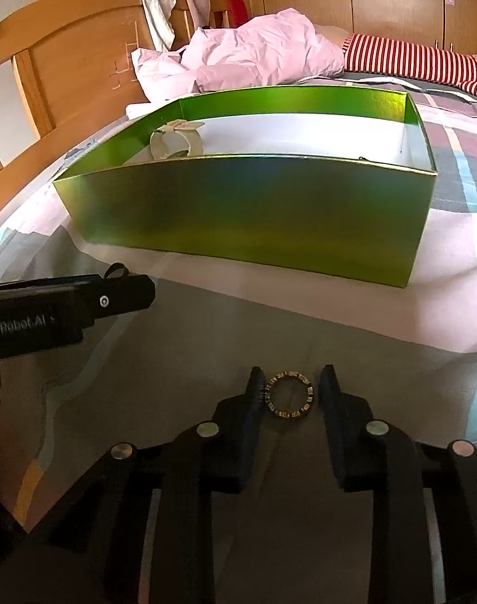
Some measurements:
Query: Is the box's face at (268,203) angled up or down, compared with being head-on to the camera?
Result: Down.
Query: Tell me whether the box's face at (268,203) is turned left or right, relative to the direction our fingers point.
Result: Left.
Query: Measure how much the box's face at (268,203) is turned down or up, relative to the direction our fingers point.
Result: 39° down.
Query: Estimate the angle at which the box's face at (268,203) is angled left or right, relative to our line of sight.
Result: 23° left.
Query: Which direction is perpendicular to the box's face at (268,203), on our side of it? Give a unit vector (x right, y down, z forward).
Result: (-0.38, 0.78, -0.50)
